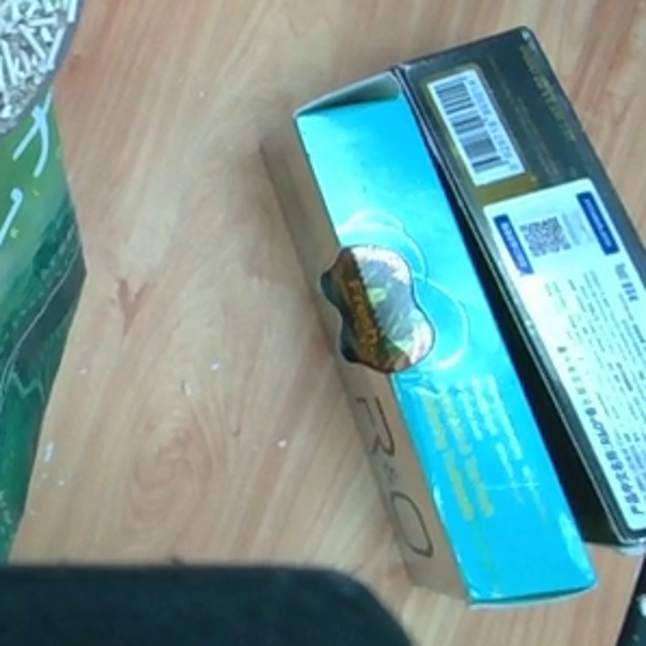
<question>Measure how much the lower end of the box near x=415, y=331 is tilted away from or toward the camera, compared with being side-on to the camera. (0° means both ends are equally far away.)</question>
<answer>0°</answer>
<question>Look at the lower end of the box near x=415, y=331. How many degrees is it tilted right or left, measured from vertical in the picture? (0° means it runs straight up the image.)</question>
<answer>21° right</answer>
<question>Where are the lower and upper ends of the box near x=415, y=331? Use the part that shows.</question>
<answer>x=517, y=602 and x=326, y=92</answer>
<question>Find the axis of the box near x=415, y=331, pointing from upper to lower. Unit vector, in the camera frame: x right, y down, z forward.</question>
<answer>x=0.28, y=0.96, z=-0.02</answer>
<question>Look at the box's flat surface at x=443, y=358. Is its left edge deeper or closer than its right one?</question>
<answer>closer</answer>
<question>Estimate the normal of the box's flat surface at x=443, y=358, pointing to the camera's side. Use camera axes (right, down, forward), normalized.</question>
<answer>x=0.28, y=-0.10, z=-0.95</answer>
